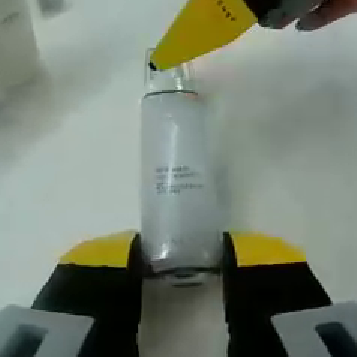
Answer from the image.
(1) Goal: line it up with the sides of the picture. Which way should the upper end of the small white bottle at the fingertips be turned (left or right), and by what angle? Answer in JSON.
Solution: {"turn": "right", "degrees": 3}
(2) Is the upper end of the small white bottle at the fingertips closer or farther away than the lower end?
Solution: farther away
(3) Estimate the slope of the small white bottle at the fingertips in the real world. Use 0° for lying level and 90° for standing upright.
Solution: 8 degrees
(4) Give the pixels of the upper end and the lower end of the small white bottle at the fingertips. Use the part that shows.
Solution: column 172, row 65 and column 183, row 281
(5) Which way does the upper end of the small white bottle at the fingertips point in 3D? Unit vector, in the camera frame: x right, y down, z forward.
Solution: [-0.04, -0.87, 0.48]
